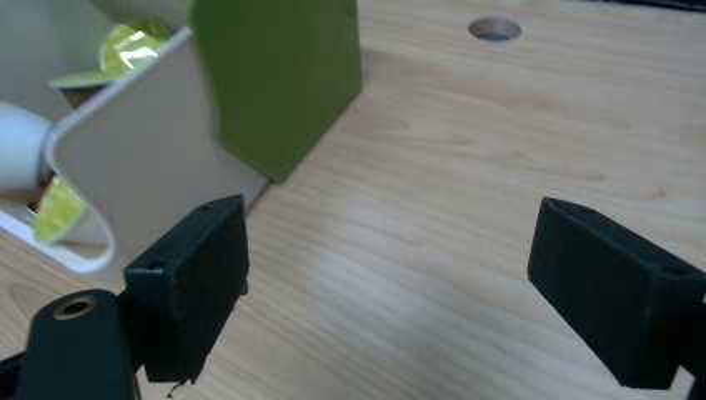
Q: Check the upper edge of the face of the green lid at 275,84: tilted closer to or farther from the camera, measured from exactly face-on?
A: closer to the camera
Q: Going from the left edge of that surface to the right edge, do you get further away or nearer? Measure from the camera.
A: further away
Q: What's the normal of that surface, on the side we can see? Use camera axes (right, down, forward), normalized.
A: [0.87, 0.33, -0.35]
